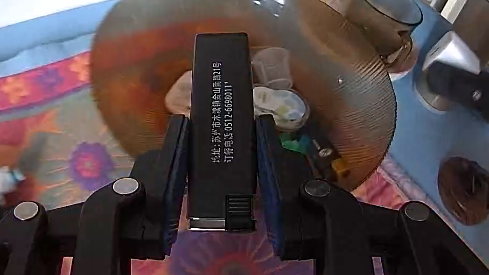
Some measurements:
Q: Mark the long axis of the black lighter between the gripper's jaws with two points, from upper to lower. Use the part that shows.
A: (224,32) and (220,231)
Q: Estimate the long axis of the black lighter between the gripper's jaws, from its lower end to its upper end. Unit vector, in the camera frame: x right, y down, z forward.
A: (-0.02, -0.93, 0.37)
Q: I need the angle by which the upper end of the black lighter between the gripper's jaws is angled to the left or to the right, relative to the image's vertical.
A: Right by 1°.
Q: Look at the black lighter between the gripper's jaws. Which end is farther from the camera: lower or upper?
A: Upper.
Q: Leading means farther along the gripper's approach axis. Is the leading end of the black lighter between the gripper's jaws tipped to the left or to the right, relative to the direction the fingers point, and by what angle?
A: Right by 2°.
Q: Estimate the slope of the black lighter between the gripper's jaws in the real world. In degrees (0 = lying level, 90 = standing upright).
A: 12°.
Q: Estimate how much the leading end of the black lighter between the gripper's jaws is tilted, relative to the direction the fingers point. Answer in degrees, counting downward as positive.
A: -36
